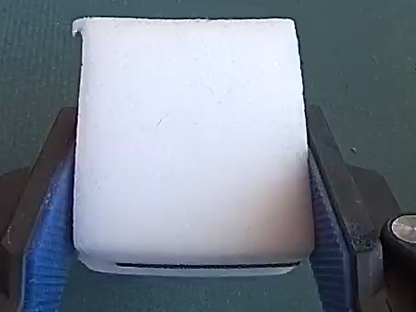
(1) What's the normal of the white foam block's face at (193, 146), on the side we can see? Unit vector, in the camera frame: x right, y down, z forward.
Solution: (0.10, -0.28, -0.95)
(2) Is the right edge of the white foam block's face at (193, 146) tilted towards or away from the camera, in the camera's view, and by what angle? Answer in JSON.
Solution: {"direction": "away", "degrees": 5}
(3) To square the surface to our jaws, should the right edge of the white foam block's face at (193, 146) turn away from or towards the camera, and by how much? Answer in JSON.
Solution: {"turn": "towards", "degrees": 4}
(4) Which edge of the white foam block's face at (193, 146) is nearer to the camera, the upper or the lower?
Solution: the lower edge
